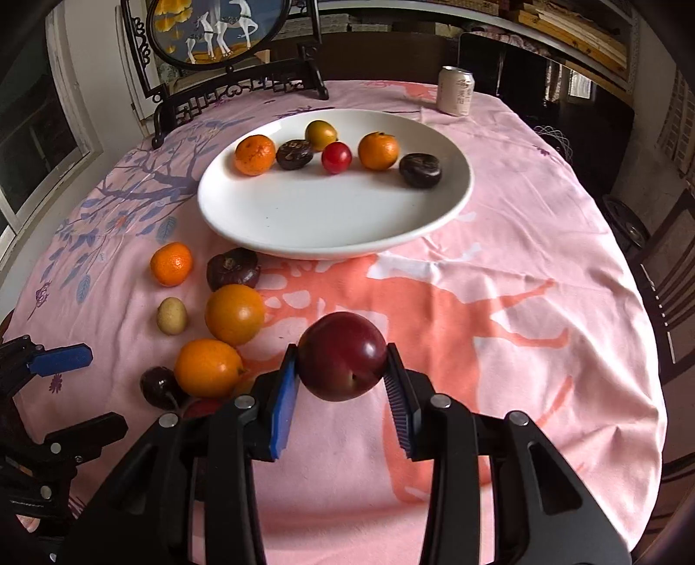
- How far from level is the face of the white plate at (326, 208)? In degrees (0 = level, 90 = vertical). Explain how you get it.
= Normal (right, down, forward): [-0.04, -0.57, -0.82]
Up: [-0.06, -0.57, -0.82]
Result: 1°
